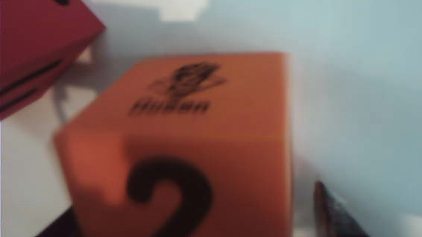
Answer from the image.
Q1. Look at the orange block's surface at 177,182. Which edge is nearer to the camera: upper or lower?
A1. the upper edge

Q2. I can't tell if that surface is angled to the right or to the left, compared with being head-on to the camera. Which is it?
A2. to the left

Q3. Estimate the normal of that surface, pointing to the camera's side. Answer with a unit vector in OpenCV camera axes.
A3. (-0.22, 0.43, -0.88)

